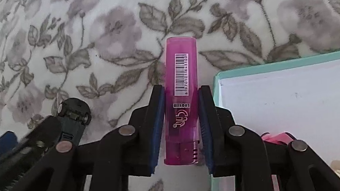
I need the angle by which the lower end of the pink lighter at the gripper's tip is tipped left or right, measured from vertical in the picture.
0°.
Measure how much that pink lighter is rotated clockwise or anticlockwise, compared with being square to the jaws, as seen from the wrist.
0°.
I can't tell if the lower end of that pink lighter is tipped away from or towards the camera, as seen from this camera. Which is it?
Towards.
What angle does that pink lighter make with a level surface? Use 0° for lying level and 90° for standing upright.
2°.
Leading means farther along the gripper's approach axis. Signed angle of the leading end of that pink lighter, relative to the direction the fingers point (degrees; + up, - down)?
50
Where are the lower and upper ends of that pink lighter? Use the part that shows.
181,165 and 181,37
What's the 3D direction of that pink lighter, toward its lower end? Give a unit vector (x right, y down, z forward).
[-0.01, 0.99, -0.16]
